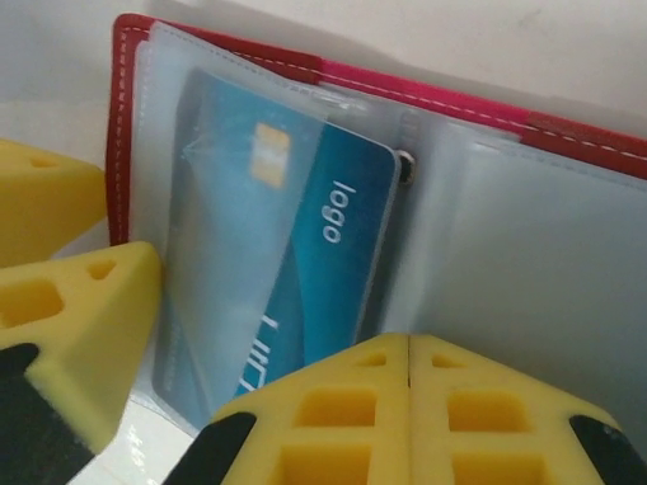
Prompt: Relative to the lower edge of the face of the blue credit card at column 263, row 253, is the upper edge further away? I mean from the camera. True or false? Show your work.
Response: Normal (right, down, forward): (-0.60, 0.24, -0.76)
Result: false

